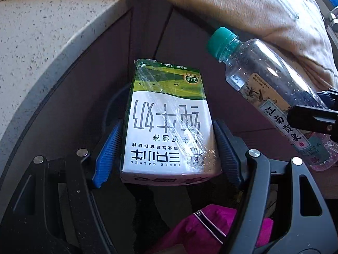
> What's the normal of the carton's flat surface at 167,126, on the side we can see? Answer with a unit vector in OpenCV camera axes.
(0.19, -0.44, -0.88)
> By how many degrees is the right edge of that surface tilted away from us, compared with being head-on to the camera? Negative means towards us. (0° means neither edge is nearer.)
12
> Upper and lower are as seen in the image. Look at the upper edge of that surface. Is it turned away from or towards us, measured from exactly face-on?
Away
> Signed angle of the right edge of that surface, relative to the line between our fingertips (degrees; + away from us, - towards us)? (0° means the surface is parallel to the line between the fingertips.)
10
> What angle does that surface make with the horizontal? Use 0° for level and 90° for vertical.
22 degrees
